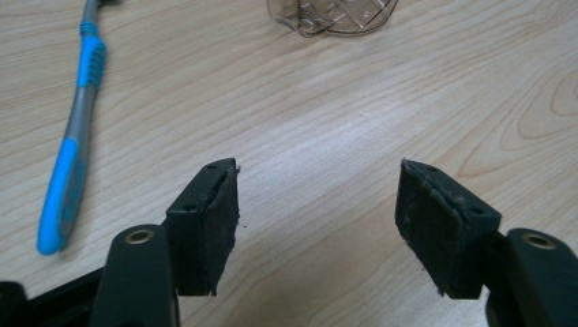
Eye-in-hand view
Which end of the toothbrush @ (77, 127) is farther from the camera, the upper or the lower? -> Upper
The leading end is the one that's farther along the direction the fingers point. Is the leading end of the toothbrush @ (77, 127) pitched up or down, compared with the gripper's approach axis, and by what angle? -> Up by 43 deg
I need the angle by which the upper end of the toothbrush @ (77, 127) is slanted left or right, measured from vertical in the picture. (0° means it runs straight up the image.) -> Right by 12 deg
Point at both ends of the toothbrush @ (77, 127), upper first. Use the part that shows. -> (103, 3) and (51, 254)
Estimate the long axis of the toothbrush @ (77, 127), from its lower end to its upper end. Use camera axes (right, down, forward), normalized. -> [-0.17, -0.87, 0.47]
